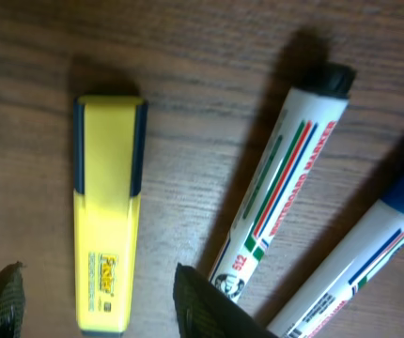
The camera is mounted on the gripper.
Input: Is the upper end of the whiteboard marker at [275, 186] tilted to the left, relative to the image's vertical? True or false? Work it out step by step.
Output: Ends: upper [331, 63]; lower [224, 295]
Result: false
